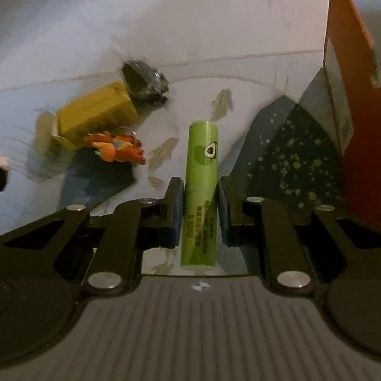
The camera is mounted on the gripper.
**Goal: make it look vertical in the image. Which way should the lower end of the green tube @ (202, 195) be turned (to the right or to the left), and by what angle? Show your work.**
Ends: lower (198, 269); upper (206, 120)
Result: Turn it 3 deg right

